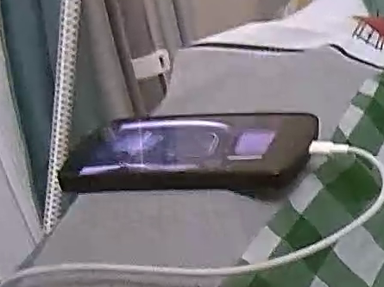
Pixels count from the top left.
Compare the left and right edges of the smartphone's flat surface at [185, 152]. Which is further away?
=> left
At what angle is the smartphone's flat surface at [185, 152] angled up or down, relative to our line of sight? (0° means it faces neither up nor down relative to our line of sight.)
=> up by 62 degrees
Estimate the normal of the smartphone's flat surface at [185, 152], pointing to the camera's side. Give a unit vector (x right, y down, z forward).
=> (-0.18, -0.88, -0.45)
